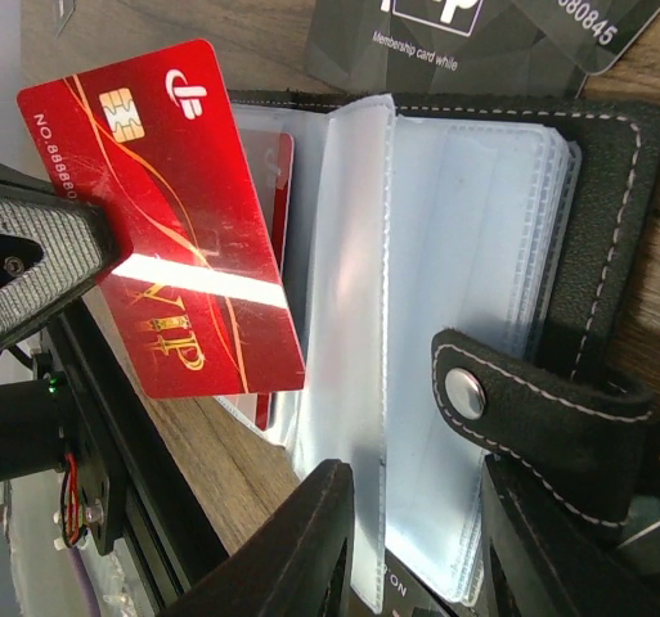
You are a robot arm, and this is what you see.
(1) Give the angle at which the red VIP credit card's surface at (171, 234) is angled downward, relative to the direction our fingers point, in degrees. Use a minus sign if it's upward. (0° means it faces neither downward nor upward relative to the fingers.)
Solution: -4
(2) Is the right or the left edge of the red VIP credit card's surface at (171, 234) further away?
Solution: the left edge
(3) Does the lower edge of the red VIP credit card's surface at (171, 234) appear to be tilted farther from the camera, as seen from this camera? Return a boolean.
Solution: true
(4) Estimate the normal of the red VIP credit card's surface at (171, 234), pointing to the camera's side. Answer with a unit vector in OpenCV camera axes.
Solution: x=-0.28, y=0.36, z=-0.89
